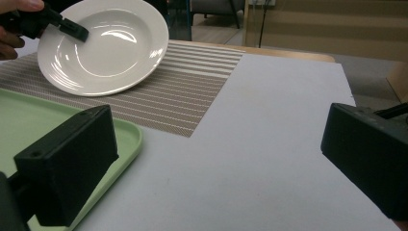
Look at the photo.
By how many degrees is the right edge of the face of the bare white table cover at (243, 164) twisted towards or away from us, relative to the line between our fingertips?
2 degrees towards.

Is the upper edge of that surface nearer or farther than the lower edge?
Farther.

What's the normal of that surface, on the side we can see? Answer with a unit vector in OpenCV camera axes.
[-0.03, -0.80, -0.59]

